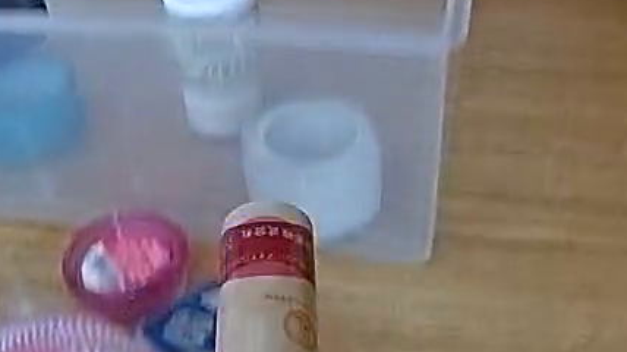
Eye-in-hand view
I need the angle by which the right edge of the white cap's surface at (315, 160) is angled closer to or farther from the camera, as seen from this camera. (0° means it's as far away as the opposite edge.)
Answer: 15 degrees closer to the camera.
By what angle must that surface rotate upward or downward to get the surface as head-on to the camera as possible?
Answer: Turn it 41 degrees upward.
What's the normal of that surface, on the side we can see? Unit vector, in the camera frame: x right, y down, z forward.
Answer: [-0.20, 0.66, -0.73]
